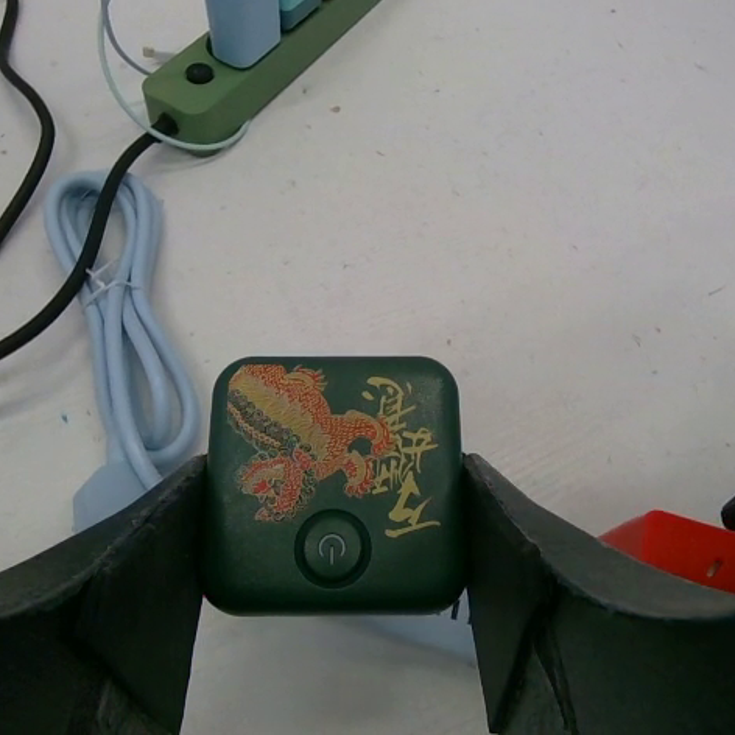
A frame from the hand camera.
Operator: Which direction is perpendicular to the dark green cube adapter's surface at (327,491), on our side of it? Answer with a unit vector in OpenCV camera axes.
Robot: [0.00, -0.31, -0.95]
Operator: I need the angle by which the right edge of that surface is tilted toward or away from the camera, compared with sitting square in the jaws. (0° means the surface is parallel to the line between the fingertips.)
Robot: 0 deg
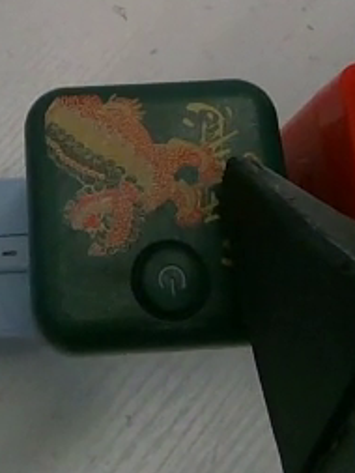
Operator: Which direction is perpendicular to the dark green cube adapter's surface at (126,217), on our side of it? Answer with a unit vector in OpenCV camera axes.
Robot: [0.10, -0.17, -0.98]
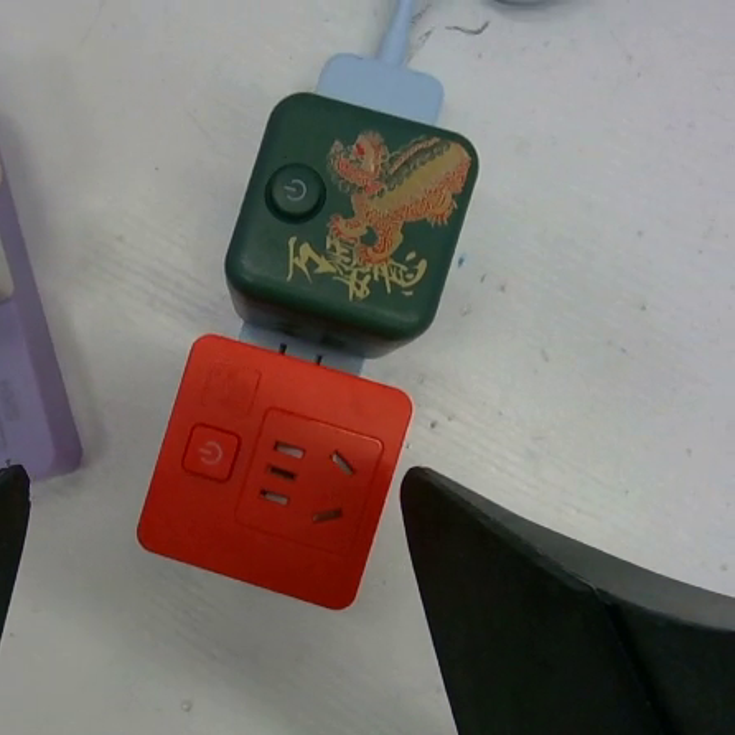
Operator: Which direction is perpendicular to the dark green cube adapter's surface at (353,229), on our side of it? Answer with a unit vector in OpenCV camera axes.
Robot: [0.15, -0.07, -0.99]
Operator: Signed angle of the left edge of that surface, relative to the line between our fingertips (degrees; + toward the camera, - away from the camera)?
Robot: -4
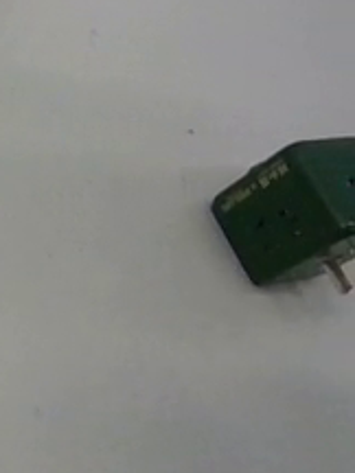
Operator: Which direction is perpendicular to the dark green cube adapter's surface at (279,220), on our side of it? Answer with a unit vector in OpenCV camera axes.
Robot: [-0.60, 0.12, -0.79]
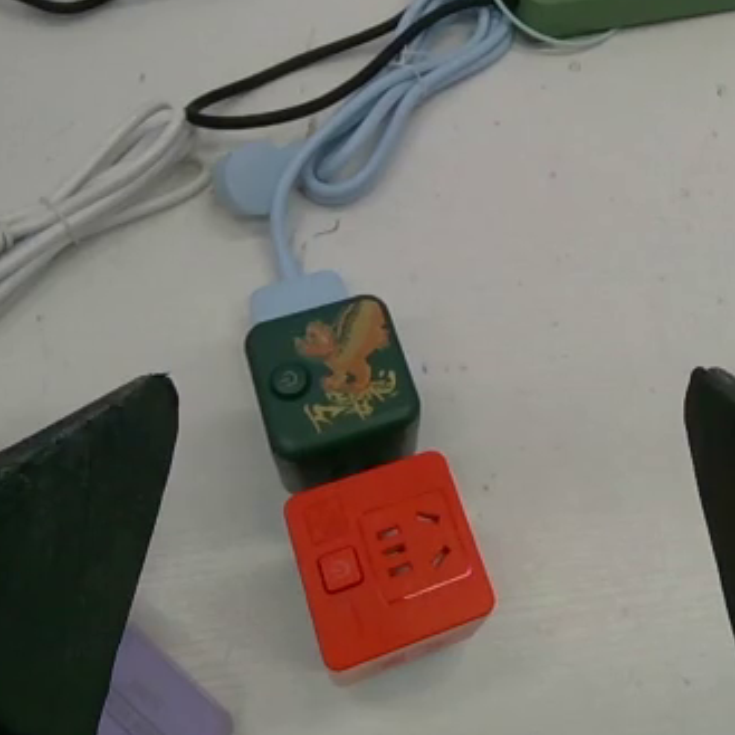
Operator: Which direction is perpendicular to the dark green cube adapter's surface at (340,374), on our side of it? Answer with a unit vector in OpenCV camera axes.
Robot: [-0.02, -0.38, -0.92]
